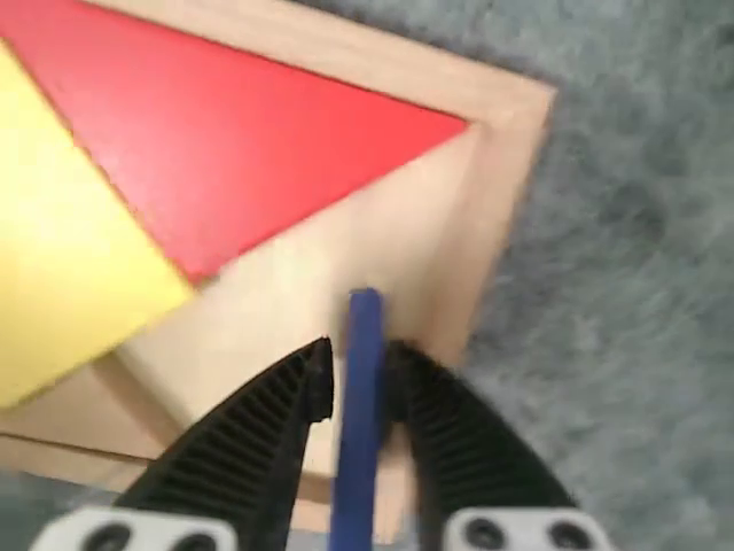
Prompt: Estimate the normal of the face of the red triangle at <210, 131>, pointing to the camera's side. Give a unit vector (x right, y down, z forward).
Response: x=-0.01, y=0.35, z=-0.94

